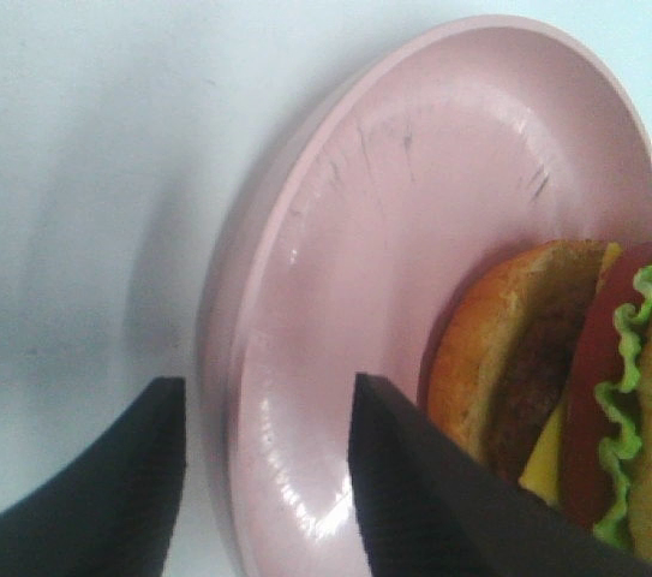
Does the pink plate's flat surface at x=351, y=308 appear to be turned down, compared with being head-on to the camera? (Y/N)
Y
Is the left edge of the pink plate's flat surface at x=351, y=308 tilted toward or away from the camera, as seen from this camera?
Toward.
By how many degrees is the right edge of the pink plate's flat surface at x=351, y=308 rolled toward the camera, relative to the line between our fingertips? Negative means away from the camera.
-35
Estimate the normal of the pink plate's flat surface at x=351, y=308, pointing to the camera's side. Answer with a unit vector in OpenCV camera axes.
[0.67, 0.10, -0.73]
